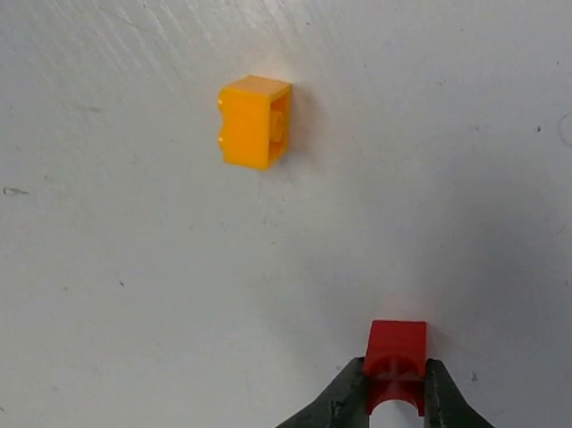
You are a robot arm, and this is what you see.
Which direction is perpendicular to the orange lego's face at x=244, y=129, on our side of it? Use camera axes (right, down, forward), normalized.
(-0.32, 0.29, -0.90)
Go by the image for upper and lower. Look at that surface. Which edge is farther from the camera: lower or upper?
lower
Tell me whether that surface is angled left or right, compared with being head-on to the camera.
left
